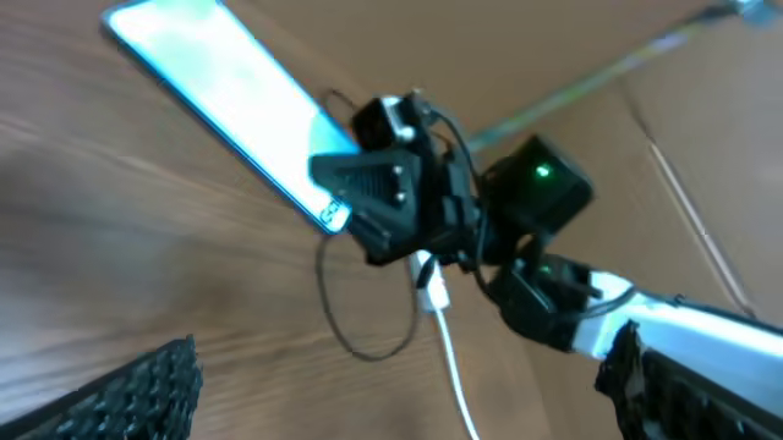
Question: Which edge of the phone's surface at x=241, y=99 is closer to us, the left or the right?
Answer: left

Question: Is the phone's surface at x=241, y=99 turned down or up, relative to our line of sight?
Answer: up

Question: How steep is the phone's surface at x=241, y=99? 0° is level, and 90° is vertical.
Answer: 8 deg

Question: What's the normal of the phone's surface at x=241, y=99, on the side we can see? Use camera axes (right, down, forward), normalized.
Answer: [0.71, -0.35, -0.61]

